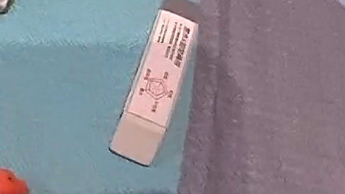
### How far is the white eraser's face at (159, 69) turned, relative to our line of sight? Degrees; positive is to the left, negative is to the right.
-17

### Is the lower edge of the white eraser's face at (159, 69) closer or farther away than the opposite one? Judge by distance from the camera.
Closer

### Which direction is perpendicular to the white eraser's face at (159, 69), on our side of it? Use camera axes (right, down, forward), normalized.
x=0.29, y=-0.42, z=-0.86

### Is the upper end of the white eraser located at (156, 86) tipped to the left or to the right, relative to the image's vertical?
To the right

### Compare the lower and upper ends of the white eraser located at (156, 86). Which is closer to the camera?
The lower end

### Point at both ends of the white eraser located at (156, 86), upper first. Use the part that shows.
(178, 11) and (130, 161)

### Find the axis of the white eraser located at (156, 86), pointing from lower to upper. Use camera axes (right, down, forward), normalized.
x=0.27, y=-0.85, z=0.45

